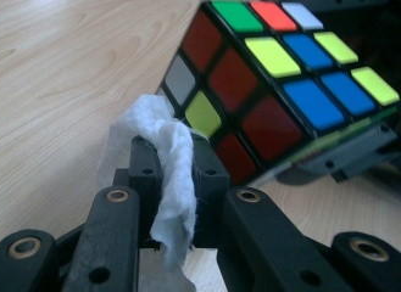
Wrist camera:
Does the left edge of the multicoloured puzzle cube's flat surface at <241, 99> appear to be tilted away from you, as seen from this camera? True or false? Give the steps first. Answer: Normal (right, down, forward): x=-0.77, y=0.26, z=-0.59
Result: true
